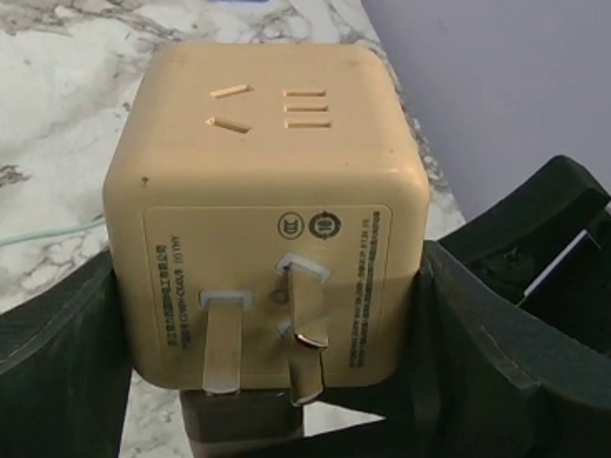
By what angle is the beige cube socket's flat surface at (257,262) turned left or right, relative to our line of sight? 1 degree right
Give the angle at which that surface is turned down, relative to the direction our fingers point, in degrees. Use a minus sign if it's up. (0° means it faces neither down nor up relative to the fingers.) -20
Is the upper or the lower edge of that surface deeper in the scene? The lower edge
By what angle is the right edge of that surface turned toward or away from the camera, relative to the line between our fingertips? 4 degrees away from the camera
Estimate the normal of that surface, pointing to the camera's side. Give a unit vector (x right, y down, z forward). [0.08, 0.57, -0.82]
